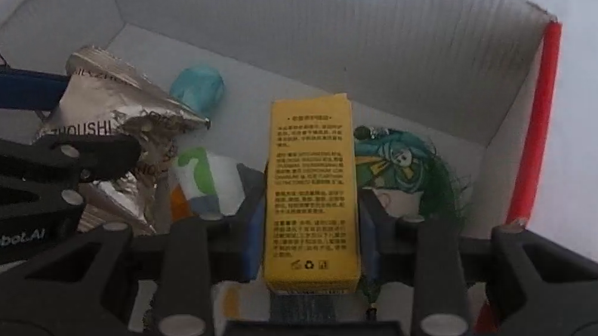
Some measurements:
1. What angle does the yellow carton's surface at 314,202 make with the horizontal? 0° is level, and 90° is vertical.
3°
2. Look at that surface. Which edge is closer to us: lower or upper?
lower
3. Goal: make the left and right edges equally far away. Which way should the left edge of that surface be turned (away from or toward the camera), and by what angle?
turn it 5° toward the camera
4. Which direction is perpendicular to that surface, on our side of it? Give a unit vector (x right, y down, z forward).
x=-0.10, y=-0.45, z=-0.89
